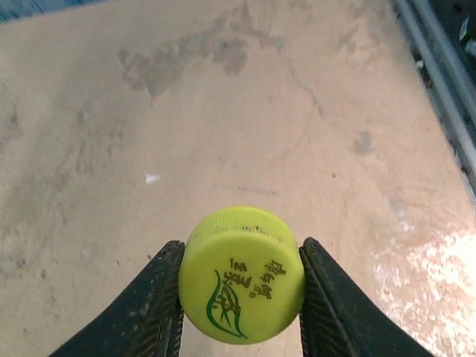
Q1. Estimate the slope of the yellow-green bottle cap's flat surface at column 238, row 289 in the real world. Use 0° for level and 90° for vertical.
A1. 52°

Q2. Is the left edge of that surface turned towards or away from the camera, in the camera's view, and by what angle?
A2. 1° away from the camera

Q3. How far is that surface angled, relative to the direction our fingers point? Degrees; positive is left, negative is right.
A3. 0

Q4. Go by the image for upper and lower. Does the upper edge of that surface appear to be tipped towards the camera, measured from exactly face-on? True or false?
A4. true

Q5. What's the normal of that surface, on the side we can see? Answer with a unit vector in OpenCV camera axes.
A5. [-0.02, 0.31, -0.95]

